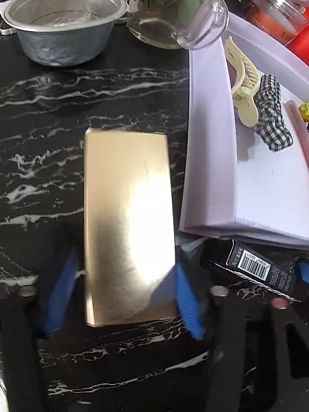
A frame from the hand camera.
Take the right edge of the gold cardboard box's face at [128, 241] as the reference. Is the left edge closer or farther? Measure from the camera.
Closer

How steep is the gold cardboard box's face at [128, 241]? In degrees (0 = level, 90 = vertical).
2 degrees

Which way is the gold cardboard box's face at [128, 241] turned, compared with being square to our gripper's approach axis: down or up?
Up

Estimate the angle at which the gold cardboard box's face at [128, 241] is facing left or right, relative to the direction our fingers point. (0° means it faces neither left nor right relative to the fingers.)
Right by 10 degrees

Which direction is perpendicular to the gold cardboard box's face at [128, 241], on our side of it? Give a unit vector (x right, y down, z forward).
[0.32, -0.12, -0.94]

